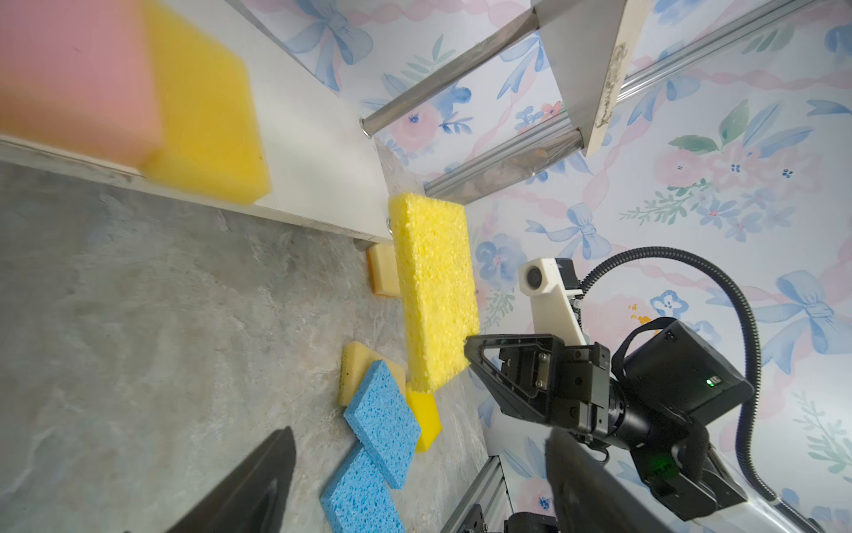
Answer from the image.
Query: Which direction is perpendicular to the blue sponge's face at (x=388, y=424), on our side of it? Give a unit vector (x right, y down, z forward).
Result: (0.88, -0.22, -0.43)
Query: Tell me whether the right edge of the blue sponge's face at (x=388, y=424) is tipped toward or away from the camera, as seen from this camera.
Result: Away.
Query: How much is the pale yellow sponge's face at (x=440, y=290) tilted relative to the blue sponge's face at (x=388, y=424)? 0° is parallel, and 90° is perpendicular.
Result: 12°.
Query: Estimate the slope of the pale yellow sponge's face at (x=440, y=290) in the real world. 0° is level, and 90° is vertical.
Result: 18°.
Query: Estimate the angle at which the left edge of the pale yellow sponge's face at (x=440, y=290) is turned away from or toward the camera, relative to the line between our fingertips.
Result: Toward by 50°.
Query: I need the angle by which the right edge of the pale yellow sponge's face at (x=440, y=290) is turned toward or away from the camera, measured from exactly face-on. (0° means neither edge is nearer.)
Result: Away by 55°.
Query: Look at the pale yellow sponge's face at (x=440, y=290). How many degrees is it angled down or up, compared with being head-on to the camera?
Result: Up by 9°.
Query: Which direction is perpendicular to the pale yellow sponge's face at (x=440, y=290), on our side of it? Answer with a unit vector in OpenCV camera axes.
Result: (0.79, -0.13, -0.60)
